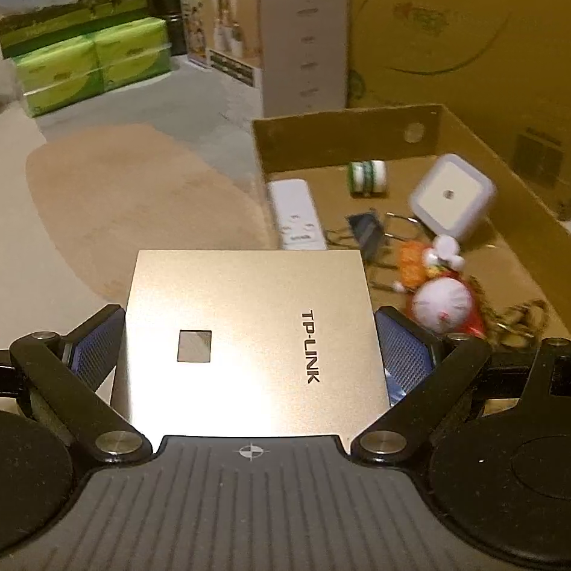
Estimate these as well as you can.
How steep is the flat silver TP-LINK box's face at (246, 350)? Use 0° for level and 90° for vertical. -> 8 degrees
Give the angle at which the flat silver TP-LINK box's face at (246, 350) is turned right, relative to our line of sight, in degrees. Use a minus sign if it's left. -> 1
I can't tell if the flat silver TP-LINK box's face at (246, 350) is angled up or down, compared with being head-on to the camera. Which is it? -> up
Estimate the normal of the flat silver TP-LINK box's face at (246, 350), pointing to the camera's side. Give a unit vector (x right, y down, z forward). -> (0.07, -0.60, -0.80)
